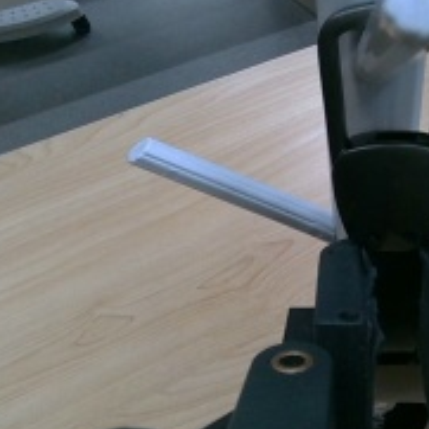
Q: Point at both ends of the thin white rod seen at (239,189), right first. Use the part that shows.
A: (337,229) and (131,146)
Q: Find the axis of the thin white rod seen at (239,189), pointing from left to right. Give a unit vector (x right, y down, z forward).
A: [0.92, 0.35, 0.19]
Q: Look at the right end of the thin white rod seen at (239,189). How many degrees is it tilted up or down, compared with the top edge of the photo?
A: 22 degrees down
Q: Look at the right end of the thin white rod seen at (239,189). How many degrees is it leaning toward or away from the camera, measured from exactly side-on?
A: 13 degrees away
